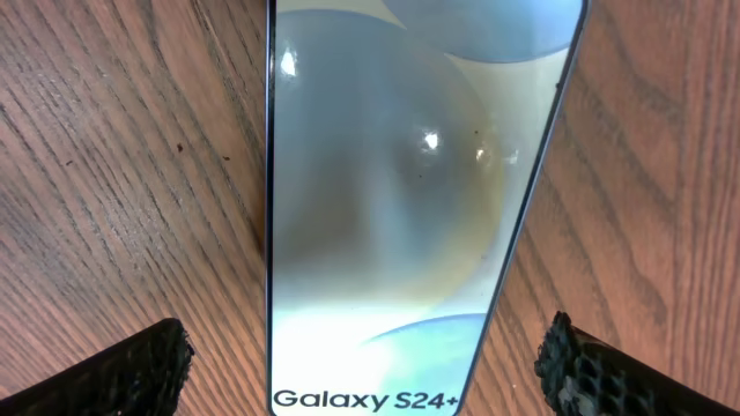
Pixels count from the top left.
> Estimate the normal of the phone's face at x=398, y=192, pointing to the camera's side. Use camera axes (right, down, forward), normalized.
(0.06, 0.42, -0.91)
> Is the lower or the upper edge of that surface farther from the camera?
lower
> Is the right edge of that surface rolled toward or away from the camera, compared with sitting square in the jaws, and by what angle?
4° away
